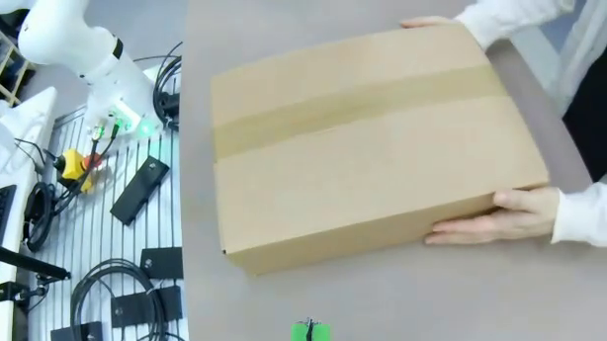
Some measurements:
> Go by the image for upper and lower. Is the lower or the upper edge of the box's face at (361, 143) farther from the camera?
The upper edge.
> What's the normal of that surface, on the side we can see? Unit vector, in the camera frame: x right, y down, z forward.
x=-0.18, y=-0.49, z=-0.85
